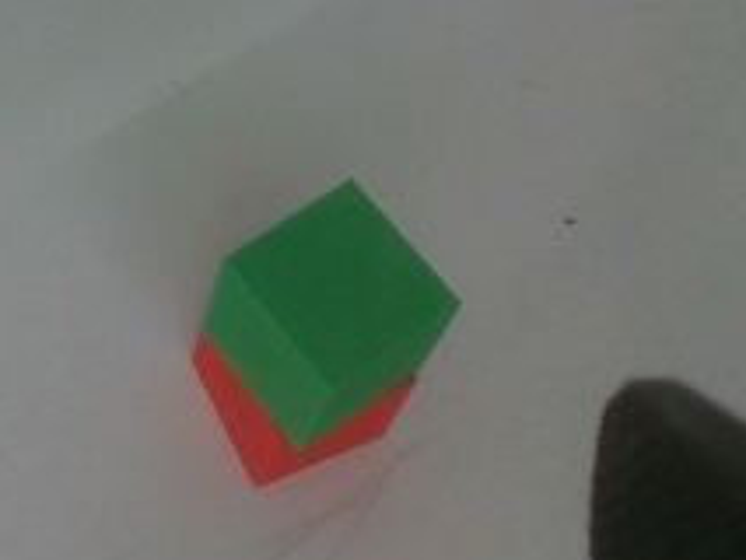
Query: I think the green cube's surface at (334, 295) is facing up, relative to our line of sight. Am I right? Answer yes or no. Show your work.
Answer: Normal (right, down, forward): (0.14, -0.36, -0.92)
Result: Yes.
